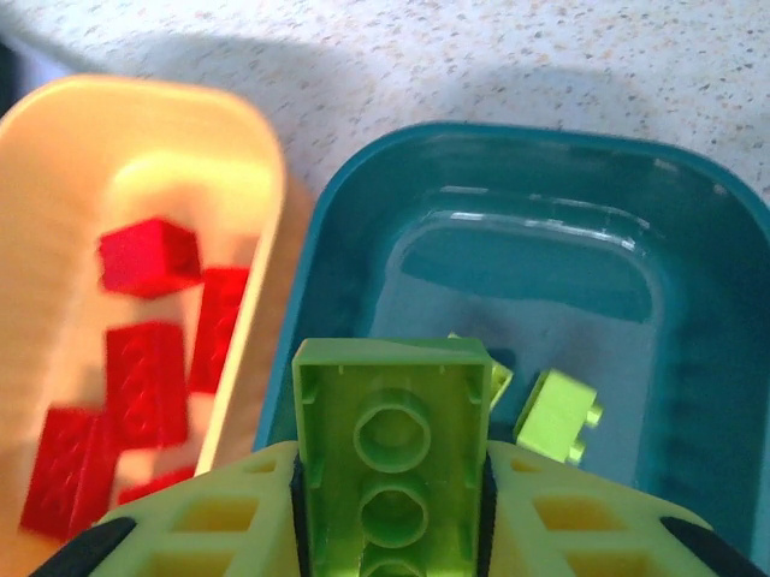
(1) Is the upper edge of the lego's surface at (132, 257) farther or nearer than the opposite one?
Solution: Farther
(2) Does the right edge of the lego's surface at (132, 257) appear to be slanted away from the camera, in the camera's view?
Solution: Nope
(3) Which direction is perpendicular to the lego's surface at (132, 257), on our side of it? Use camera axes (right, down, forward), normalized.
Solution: [-0.24, -0.14, -0.96]
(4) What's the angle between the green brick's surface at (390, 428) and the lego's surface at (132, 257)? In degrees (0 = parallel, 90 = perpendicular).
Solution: 23°
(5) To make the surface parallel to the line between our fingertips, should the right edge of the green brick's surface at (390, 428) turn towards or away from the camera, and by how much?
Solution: 0°
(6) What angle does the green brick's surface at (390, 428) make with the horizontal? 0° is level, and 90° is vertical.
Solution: 24°
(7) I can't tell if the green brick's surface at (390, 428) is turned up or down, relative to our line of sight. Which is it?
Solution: Down
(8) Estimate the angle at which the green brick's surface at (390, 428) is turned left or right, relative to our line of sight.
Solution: 0°
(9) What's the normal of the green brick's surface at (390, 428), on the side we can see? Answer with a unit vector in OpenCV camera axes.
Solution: [0.00, 0.18, -0.98]
